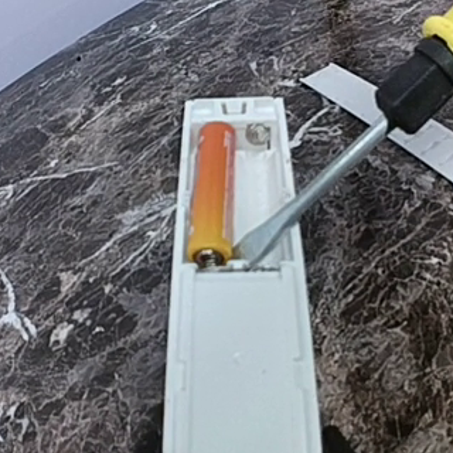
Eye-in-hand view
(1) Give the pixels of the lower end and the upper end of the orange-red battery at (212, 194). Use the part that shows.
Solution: (207, 265) and (218, 122)
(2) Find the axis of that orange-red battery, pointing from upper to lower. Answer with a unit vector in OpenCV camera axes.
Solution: x=-0.04, y=0.80, z=-0.60
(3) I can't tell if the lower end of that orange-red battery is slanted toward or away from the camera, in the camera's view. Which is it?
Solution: toward the camera
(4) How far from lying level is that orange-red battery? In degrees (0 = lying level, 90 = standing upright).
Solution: 6°
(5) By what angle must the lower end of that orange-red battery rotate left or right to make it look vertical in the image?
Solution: turn it 5° right
